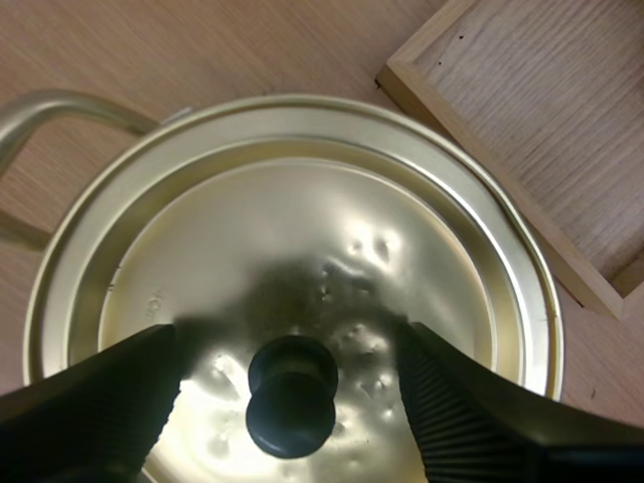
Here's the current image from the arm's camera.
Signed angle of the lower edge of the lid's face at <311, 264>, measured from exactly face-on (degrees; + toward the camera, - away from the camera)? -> -7
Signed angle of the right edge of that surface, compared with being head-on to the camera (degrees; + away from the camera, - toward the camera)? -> -2
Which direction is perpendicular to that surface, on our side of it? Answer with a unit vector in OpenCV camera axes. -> [0.00, 0.06, -1.00]
